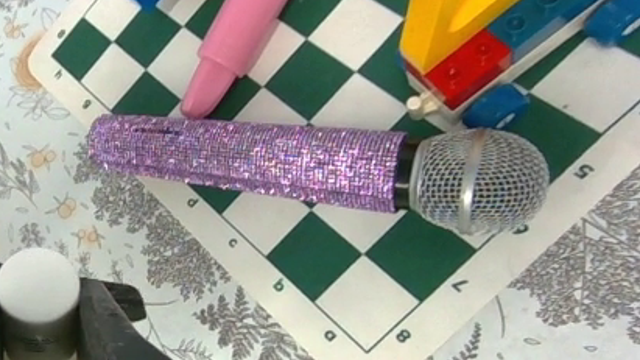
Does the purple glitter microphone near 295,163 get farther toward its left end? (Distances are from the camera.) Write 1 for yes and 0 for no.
1
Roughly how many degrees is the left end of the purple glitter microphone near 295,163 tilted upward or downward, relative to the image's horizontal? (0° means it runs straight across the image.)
Up by 7°
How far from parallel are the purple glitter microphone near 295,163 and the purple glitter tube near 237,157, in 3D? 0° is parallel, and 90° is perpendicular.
1°
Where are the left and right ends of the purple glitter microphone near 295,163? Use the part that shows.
90,139 and 546,192
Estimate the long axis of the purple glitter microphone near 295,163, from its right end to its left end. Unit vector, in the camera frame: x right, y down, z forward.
[-0.95, -0.14, 0.30]
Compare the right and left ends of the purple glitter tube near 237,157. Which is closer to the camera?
Right
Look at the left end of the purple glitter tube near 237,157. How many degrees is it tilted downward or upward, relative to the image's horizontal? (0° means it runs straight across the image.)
Up by 7°
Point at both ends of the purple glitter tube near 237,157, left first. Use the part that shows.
88,139 and 403,178
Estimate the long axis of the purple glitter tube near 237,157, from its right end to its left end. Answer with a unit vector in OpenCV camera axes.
[-0.95, -0.15, 0.28]
